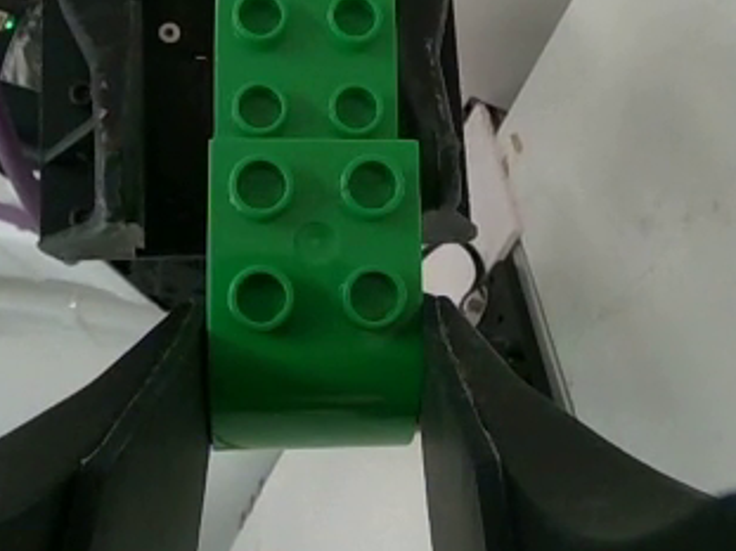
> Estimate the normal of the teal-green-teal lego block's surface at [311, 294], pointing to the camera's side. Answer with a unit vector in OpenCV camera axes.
(0.05, -0.16, -0.99)
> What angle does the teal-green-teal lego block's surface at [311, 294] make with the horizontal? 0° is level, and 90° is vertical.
75°
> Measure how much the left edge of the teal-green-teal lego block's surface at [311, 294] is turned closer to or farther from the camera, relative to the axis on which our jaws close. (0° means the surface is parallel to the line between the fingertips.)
2° closer
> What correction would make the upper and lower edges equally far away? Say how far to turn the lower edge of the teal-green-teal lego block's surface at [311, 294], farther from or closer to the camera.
turn it 8° farther from the camera
